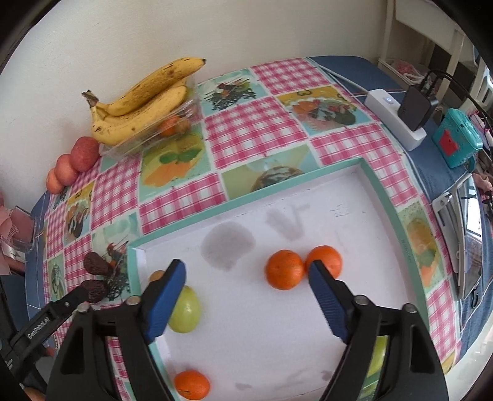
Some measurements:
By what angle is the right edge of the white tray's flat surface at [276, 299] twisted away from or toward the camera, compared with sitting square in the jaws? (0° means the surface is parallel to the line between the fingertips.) 10 deg toward the camera
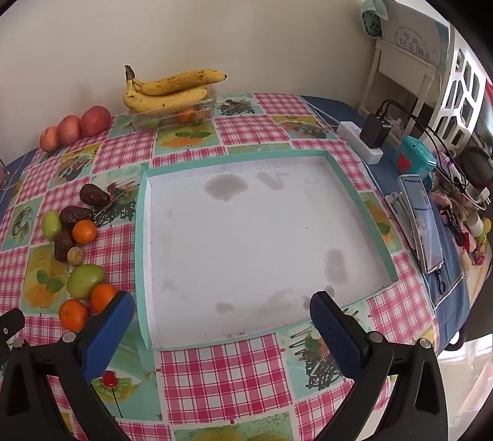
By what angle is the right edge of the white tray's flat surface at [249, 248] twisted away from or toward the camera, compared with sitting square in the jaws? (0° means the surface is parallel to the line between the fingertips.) 2 deg toward the camera
